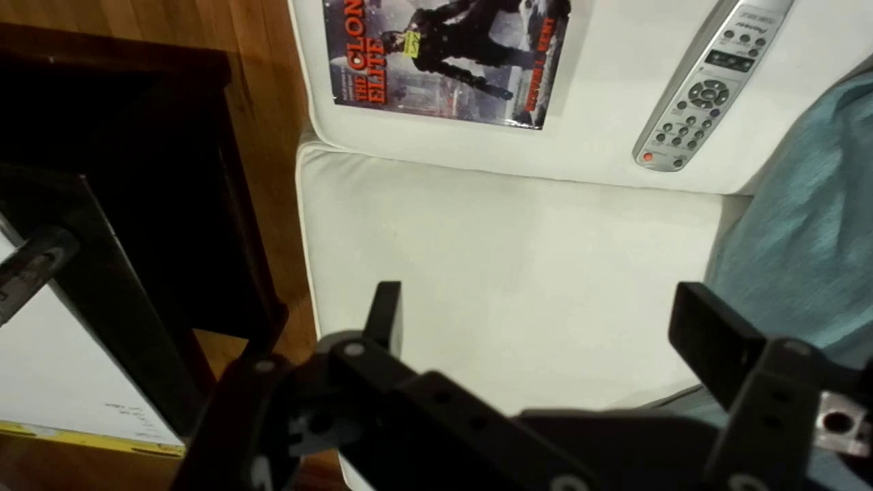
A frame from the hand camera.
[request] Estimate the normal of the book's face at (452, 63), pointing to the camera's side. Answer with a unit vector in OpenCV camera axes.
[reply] x=-0.10, y=0.70, z=-0.71
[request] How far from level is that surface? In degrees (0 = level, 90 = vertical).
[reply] 3°.
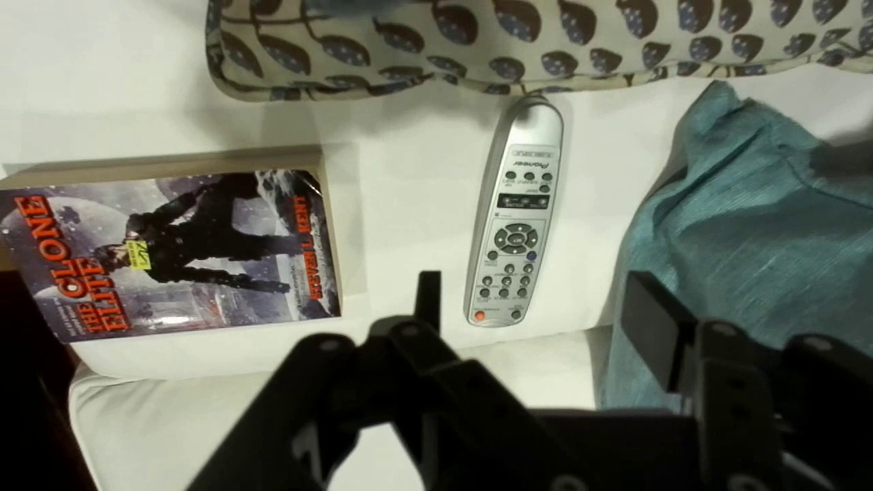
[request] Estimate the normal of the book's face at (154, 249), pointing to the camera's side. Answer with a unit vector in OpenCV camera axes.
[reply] x=0.14, y=0.47, z=-0.87
